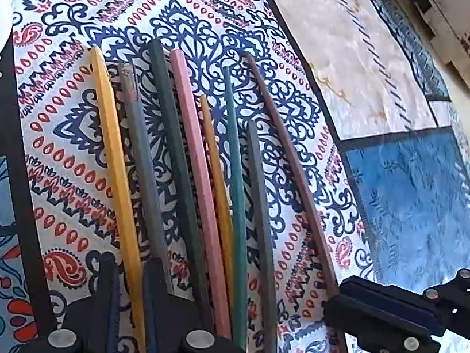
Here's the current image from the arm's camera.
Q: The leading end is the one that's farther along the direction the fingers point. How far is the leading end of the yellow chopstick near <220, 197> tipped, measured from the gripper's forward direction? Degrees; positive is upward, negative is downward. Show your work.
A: Ends: upper <202, 93>; lower <233, 301>
Axis, lower to upper (right, down, forward): [-0.17, -0.94, 0.29]
Fingers: [-0.29, -0.25, 0.92]
Result: 57
